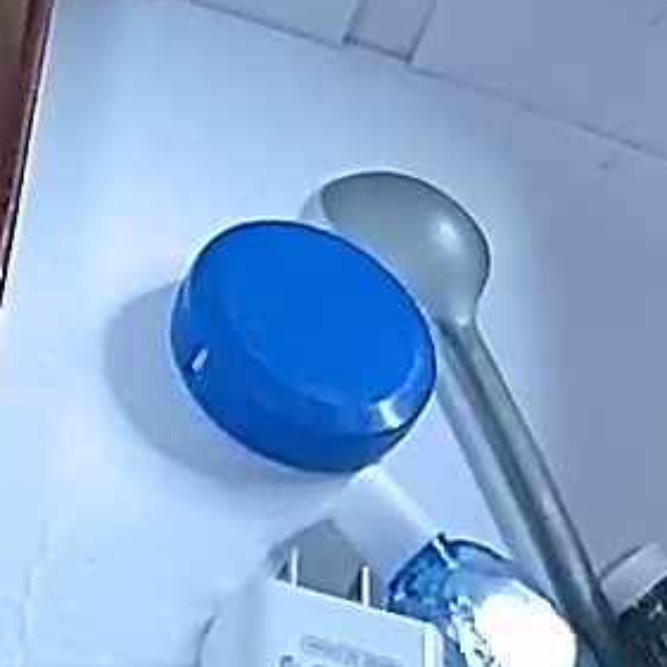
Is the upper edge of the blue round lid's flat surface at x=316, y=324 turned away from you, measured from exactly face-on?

Yes

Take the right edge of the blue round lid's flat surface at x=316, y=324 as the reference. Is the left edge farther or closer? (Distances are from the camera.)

Closer

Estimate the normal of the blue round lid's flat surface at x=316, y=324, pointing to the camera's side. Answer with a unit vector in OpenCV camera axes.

x=0.41, y=-0.62, z=-0.66

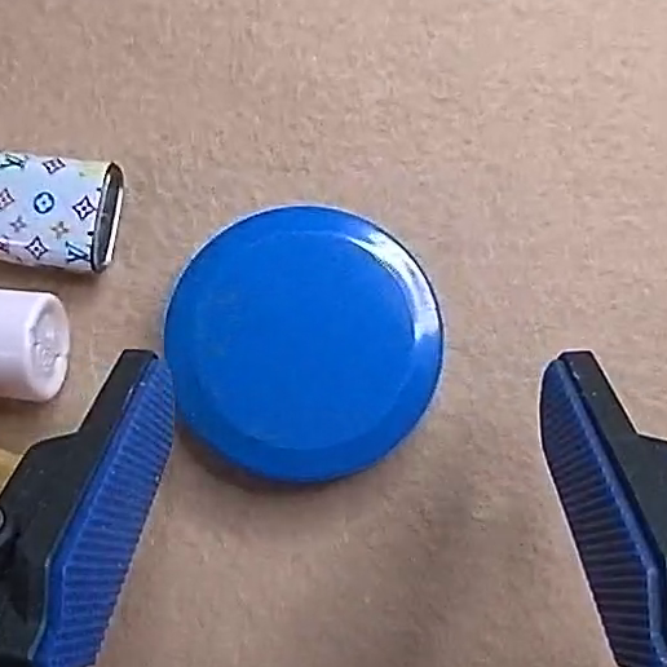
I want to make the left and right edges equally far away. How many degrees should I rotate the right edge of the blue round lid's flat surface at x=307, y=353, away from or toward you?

Turn it away from me by 4 degrees

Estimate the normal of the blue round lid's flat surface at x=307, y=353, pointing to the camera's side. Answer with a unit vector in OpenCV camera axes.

x=-0.03, y=-0.13, z=-0.99

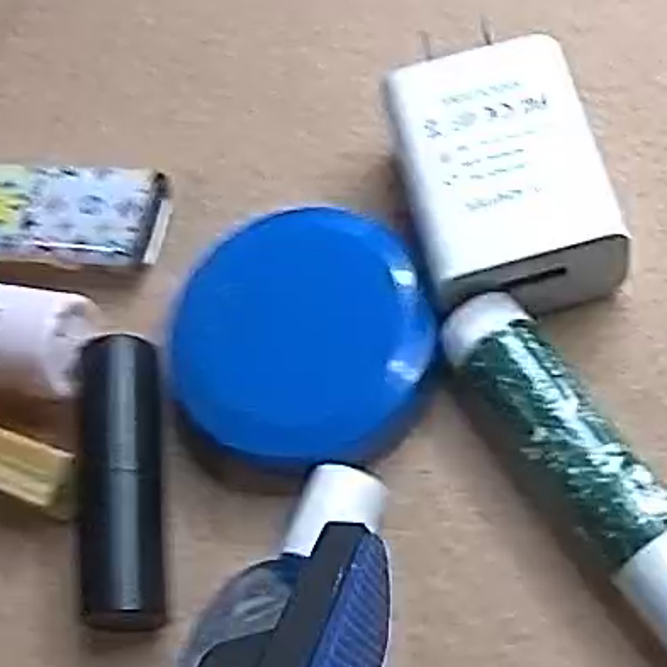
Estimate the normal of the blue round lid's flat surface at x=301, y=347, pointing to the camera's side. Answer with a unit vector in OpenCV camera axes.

x=-0.23, y=-0.39, z=-0.89

